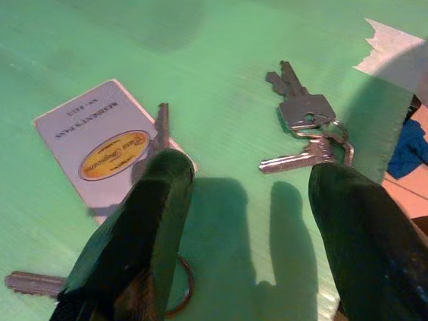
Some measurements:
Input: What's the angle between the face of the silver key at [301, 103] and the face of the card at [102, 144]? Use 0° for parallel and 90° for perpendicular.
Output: 7°
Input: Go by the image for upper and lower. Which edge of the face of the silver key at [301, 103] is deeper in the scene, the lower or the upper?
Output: the upper edge
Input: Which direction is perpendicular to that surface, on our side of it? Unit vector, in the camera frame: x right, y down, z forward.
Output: (-0.13, -0.57, -0.81)
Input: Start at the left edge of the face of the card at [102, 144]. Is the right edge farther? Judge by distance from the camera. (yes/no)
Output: no
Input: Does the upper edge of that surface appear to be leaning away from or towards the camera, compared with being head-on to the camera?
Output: away from the camera
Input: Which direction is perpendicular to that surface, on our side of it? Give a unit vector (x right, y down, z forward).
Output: (-0.07, -0.48, -0.87)
